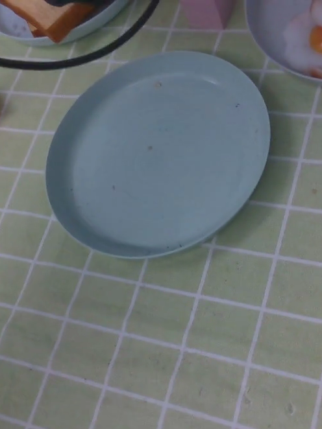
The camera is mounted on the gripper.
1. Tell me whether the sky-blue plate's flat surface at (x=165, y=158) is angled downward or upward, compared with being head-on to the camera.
up
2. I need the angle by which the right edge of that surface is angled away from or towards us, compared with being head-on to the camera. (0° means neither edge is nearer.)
22 degrees towards
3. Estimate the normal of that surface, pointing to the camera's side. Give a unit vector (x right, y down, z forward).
(-0.33, -0.43, -0.84)
